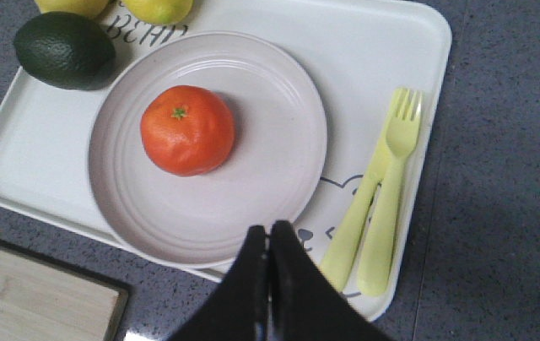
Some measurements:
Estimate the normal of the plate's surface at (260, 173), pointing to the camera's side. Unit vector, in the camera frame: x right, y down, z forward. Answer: x=-0.14, y=-0.26, z=-0.96
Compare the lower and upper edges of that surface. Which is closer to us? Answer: the lower edge
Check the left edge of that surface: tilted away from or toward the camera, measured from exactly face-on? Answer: away
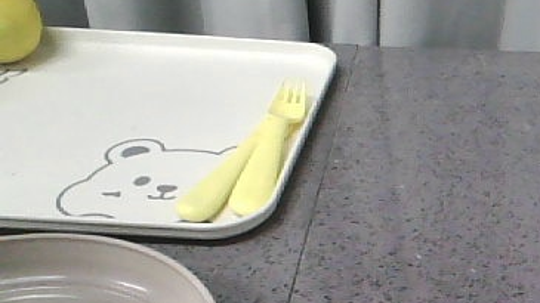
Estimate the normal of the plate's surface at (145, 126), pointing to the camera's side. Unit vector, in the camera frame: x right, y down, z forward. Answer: x=-0.10, y=-0.87, z=-0.48
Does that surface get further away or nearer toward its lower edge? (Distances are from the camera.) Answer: nearer
